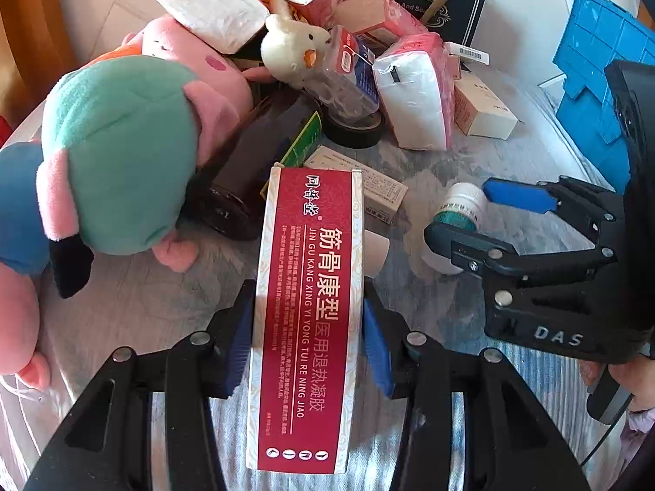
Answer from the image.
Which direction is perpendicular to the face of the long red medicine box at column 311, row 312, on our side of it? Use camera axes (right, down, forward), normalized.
(0.08, -0.26, -0.96)
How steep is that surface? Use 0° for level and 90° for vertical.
12°.
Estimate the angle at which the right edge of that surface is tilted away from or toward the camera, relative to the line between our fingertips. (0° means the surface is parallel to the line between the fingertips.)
Toward the camera by 1°.
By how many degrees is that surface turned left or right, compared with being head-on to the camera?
Right by 1°.
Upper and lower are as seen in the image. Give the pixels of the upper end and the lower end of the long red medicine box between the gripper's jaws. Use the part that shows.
column 317, row 166 and column 294, row 475
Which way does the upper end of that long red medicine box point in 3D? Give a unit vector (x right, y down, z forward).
(0.04, -0.96, 0.27)
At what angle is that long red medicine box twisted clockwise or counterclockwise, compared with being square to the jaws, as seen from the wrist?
Clockwise by 5°.
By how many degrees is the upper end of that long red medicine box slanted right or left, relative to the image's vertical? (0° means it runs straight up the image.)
Right by 4°.
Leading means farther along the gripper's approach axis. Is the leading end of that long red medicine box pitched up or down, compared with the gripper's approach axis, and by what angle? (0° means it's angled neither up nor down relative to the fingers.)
Up by 54°.
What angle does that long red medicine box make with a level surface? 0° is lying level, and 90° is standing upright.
12°.
